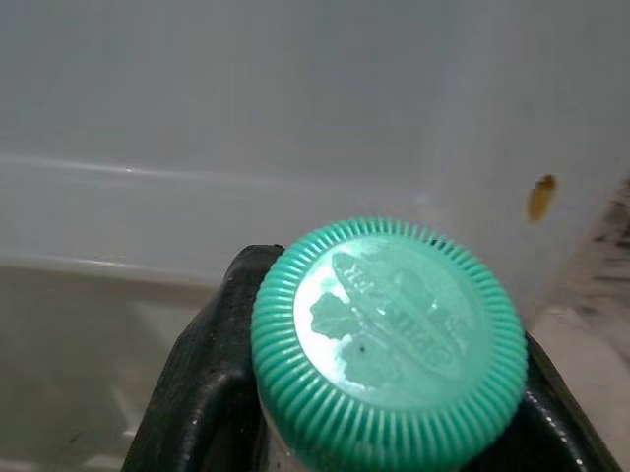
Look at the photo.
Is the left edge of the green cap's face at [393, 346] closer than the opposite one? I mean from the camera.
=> yes
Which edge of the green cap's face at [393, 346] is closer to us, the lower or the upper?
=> lower
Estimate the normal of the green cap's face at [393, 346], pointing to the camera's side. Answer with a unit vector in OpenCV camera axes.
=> (0.09, -0.42, -0.90)
